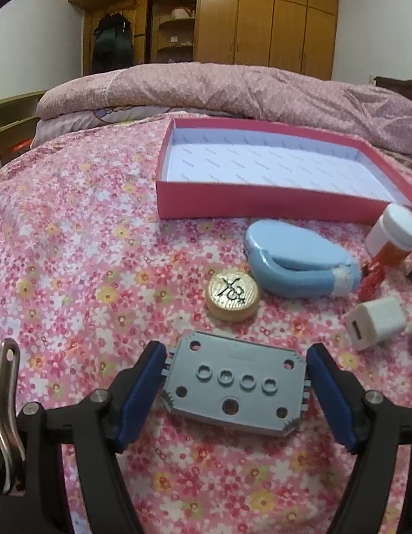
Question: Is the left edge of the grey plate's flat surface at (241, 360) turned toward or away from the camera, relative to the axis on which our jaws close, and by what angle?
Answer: 0°

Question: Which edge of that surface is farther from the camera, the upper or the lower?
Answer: upper

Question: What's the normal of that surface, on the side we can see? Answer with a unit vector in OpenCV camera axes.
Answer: x=-0.07, y=-0.63, z=-0.78

